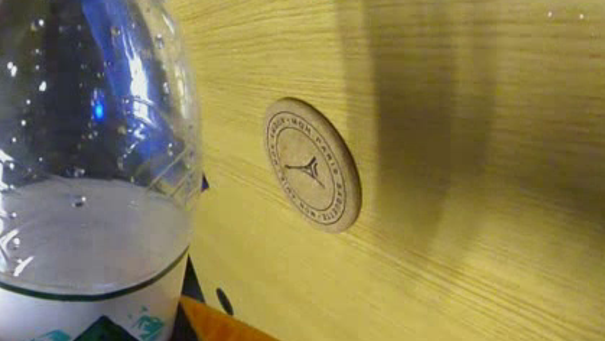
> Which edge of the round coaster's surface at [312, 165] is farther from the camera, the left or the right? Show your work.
Normal (right, down, forward): (-0.79, 0.40, -0.46)
Result: left
